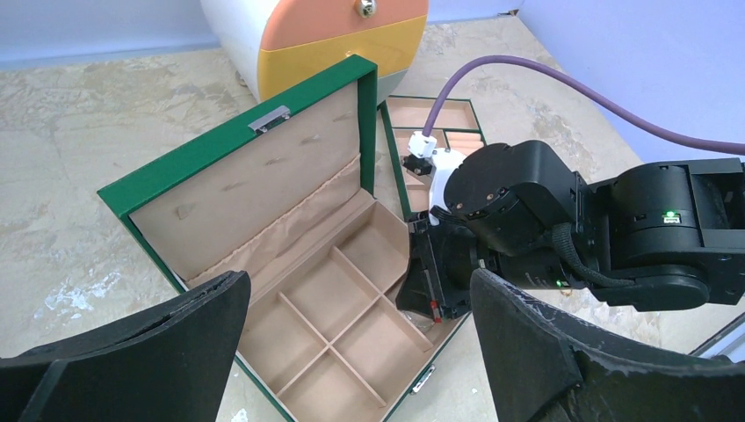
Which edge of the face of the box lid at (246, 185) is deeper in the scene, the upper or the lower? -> lower
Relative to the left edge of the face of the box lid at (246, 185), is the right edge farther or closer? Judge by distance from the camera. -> farther
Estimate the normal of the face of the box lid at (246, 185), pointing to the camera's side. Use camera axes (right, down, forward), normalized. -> (0.76, 0.52, -0.39)
